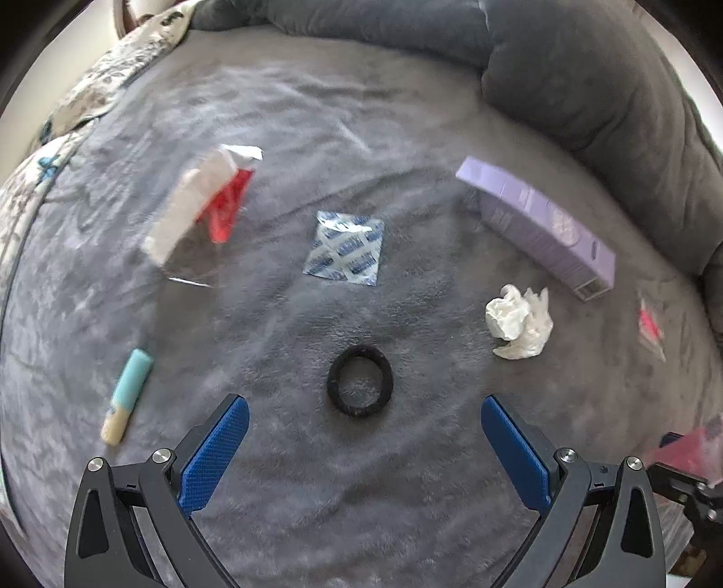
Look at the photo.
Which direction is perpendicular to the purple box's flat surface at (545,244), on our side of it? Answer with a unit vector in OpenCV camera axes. (-0.55, 0.78, -0.29)
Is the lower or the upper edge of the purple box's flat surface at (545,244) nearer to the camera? upper
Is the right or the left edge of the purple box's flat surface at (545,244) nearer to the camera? right
